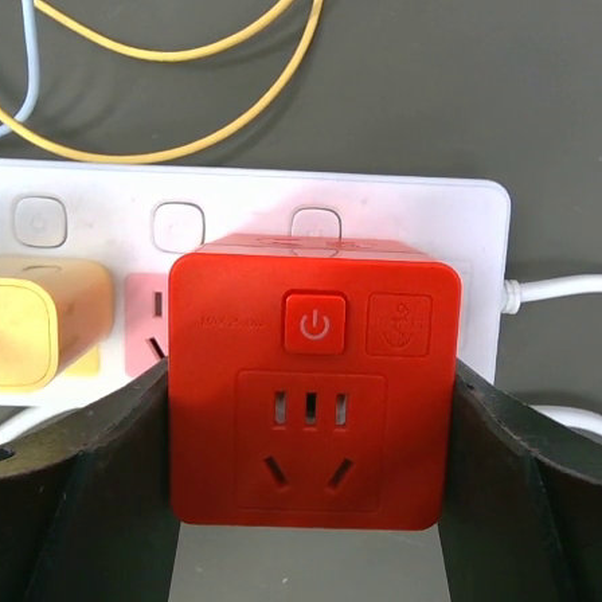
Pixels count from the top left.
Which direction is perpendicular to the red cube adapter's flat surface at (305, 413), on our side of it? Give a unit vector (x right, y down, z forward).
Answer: [-0.02, 0.16, -0.99]
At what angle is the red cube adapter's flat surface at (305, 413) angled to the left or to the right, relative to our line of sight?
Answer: 0 degrees
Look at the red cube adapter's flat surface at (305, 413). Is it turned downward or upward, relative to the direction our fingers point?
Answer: up
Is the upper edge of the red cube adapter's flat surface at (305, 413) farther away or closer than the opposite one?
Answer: closer
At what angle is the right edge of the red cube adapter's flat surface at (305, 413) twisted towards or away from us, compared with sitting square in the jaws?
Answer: away by 1 degree
